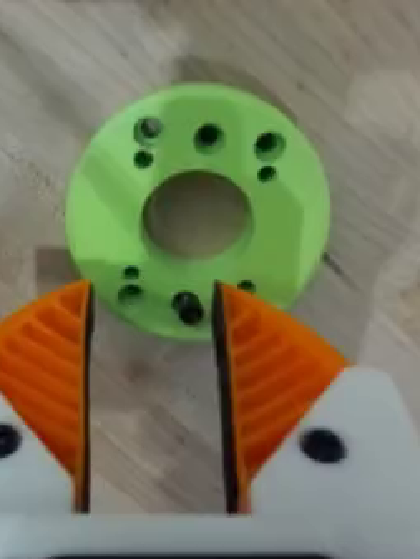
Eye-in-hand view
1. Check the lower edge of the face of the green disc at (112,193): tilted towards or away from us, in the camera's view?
away
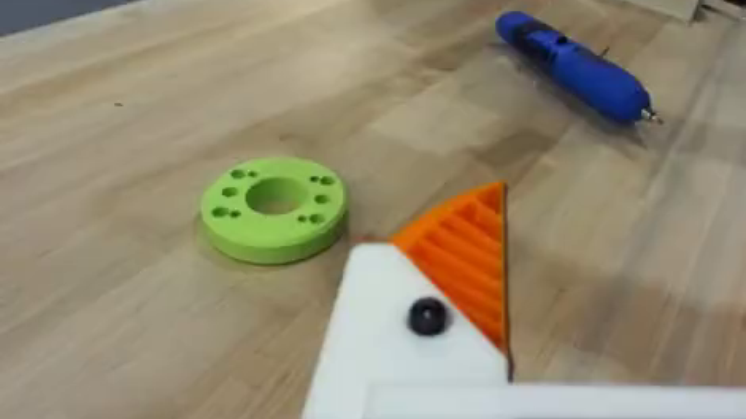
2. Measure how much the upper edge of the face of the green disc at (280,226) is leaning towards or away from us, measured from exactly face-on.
46° away
